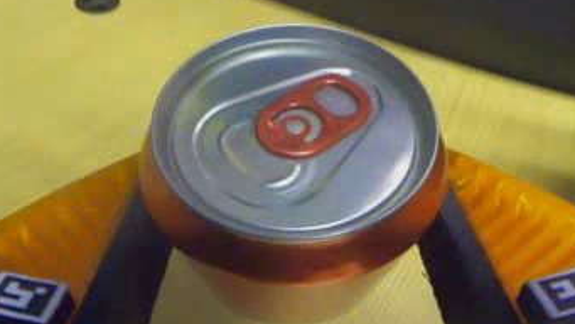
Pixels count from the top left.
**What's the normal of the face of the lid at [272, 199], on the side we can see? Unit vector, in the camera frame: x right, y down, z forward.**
[-0.01, -0.29, -0.96]

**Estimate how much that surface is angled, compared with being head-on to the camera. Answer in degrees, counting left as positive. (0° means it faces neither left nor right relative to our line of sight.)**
2

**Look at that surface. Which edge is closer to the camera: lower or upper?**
lower

